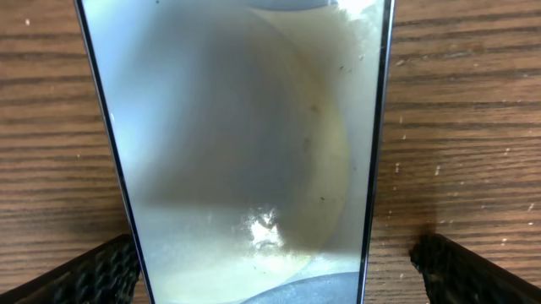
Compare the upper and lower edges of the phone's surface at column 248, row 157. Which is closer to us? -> upper
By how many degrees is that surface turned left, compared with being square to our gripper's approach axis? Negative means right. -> 0
